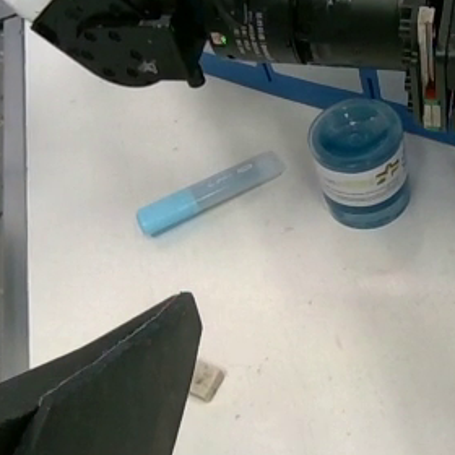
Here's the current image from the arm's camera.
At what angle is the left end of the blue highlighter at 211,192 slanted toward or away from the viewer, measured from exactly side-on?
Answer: Toward by 4 degrees
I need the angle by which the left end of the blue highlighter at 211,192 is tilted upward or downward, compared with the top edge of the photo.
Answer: Down by 25 degrees
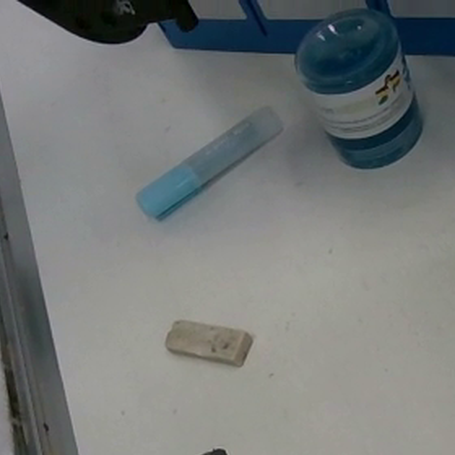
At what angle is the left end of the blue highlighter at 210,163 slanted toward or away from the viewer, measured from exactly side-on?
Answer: Toward by 4 degrees
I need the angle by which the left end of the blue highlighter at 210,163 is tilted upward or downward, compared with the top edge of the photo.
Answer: Down by 35 degrees
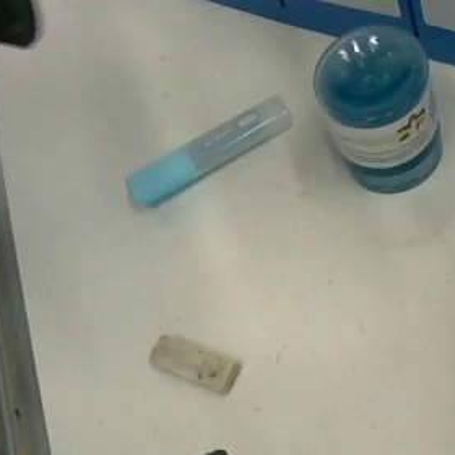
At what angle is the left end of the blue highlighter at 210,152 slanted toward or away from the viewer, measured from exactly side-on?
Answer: Away by 1 degree
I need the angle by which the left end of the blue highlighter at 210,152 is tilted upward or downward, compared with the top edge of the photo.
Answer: Down by 30 degrees
